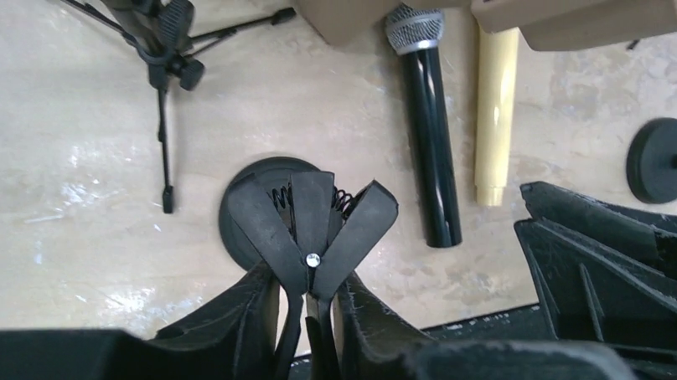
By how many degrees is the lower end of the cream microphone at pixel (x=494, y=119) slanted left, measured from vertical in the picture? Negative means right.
3

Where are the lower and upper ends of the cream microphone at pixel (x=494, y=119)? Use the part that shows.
(x=490, y=205) and (x=498, y=25)

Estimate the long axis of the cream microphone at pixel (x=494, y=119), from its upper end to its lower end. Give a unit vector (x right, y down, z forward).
[0.03, 0.99, 0.16]

